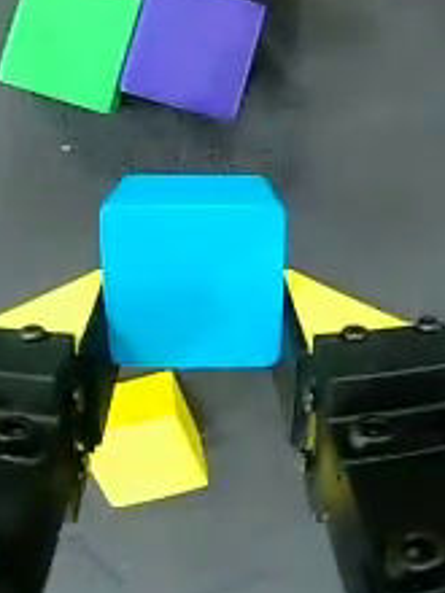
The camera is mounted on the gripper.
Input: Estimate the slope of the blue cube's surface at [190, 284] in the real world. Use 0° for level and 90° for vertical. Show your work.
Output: Normal (right, down, forward): [0.04, 0.39, -0.92]
Up: [0.12, 0.35, -0.93]
Result: 5°
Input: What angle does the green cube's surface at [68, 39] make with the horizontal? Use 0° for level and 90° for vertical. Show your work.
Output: Normal (right, down, forward): [0.11, 0.36, -0.93]
Up: [0.12, 0.35, -0.93]
Result: 1°
